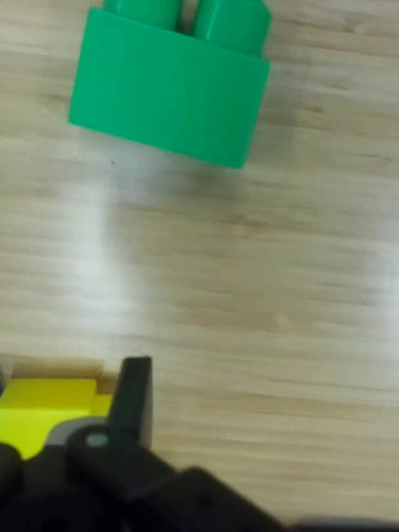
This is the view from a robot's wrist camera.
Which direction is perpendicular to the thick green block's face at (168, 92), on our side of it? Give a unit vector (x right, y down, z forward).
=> (0.03, 0.24, -0.97)
